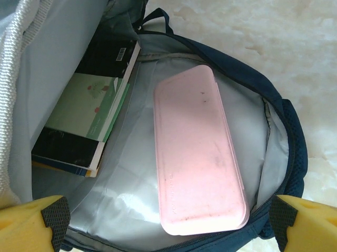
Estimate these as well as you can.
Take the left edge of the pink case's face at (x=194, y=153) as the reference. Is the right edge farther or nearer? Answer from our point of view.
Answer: Nearer.
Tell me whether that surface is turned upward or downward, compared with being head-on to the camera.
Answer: Upward.
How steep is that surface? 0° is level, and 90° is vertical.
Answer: 6 degrees.
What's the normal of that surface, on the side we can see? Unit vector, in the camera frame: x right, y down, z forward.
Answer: (-0.34, -0.39, -0.86)
